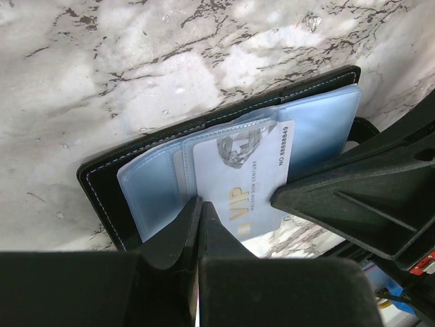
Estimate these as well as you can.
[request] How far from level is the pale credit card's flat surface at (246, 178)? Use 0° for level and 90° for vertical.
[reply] 7°.
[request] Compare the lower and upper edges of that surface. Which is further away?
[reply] Lower.
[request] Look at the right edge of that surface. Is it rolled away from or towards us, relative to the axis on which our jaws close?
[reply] Away.
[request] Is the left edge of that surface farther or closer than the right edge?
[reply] Closer.
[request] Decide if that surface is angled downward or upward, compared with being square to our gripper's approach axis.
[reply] Up.
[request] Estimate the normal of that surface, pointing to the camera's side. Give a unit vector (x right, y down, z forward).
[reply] (0.39, 0.57, -0.72)
